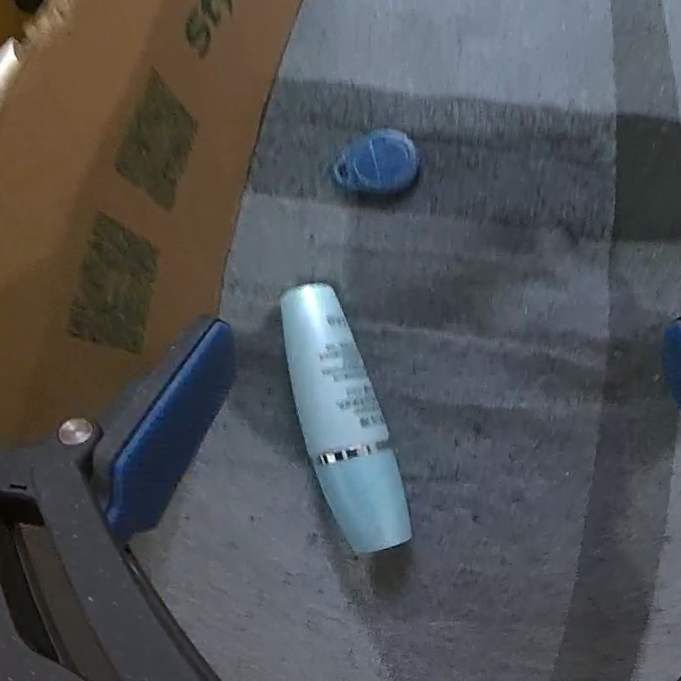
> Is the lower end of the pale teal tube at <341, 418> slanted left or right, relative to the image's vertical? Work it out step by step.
Ends: lower <387, 547>; upper <303, 285>
Result: right
